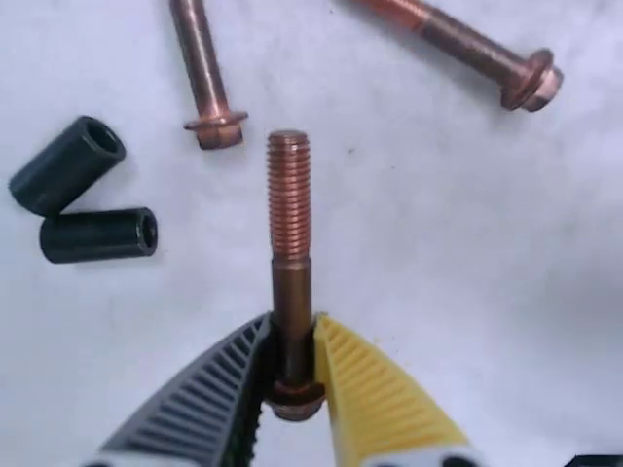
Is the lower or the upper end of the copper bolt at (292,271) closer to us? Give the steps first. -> Ends: upper (287,130); lower (297,421)
Axis, lower to upper (right, down, forward): (-0.02, -0.97, -0.25)
Result: Upper.
